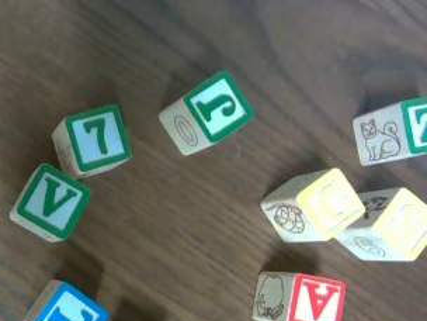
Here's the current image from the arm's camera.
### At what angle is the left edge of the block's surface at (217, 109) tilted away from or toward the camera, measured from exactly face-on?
Toward by 30°

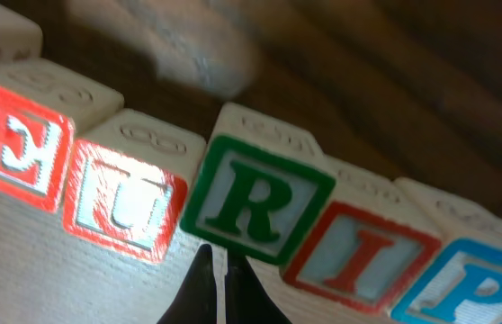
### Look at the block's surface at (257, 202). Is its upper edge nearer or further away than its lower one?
Nearer

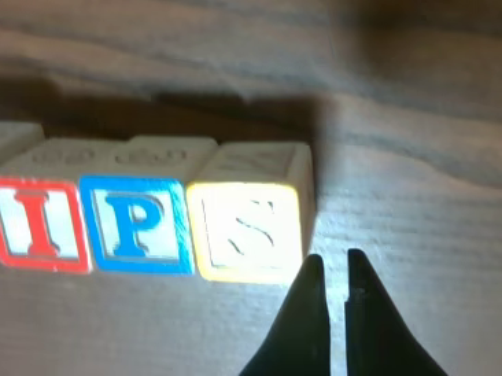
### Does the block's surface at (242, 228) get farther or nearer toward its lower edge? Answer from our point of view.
Farther

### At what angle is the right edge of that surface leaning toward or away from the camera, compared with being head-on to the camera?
Toward by 12°

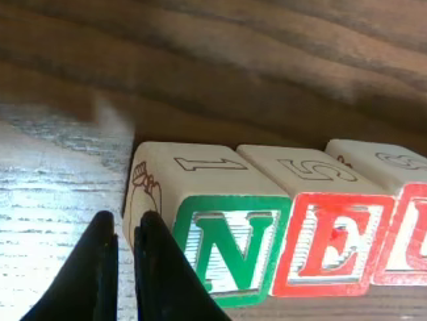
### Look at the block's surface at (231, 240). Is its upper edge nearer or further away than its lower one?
Nearer

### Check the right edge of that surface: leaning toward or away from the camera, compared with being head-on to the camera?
Away

